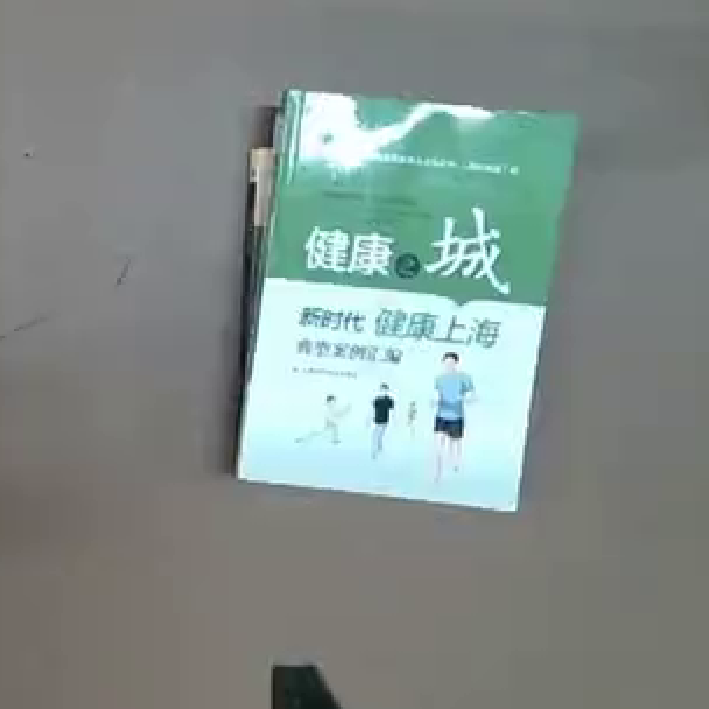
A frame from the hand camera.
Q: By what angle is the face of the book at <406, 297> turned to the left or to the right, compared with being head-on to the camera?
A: to the right by 17°
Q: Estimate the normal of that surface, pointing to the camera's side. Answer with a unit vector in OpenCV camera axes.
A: x=0.23, y=0.13, z=-0.96
